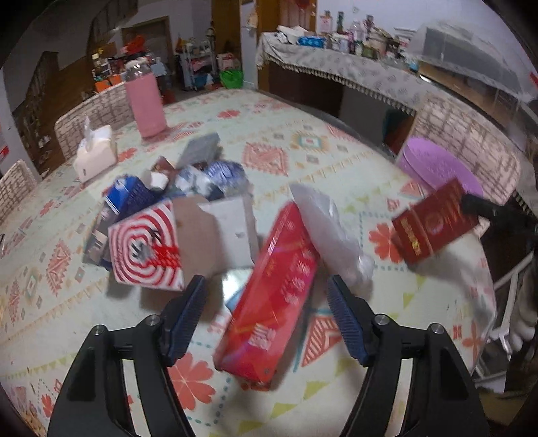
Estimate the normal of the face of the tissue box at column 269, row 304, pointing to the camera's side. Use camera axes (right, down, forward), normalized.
x=0.31, y=-0.40, z=-0.86

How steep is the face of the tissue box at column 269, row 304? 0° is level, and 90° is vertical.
24°

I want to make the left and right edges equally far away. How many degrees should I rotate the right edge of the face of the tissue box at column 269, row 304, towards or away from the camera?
turn it 18° towards the camera

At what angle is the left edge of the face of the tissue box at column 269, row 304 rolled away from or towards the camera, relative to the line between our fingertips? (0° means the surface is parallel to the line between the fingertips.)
17° towards

